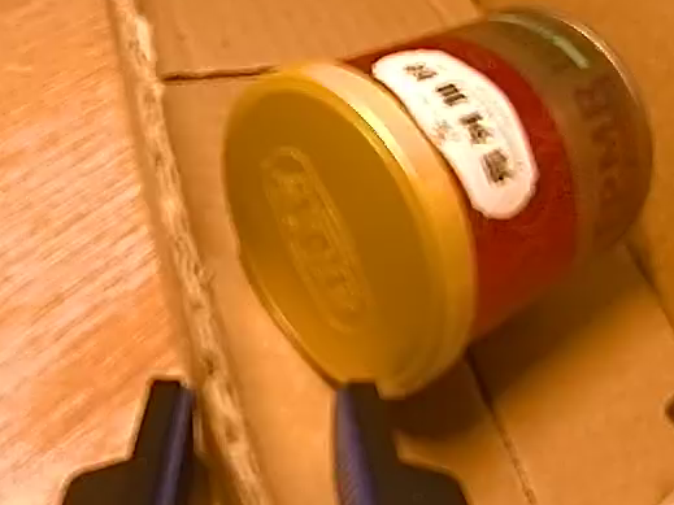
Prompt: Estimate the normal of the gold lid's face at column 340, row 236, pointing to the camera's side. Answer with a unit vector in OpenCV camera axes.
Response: [-0.73, 0.37, -0.57]

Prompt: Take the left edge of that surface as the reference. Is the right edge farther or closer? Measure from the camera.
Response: closer

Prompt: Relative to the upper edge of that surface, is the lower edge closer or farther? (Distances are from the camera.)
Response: farther

